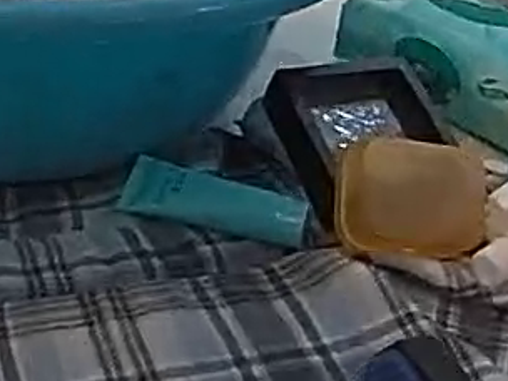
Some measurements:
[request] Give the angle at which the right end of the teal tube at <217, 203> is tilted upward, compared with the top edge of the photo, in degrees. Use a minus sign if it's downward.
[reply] -14
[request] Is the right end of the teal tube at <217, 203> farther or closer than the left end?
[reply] Closer
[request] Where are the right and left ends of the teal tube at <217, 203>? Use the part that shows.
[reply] <308, 226> and <125, 180>
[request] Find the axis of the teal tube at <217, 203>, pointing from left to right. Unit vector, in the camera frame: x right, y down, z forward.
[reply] [0.96, 0.24, -0.13]
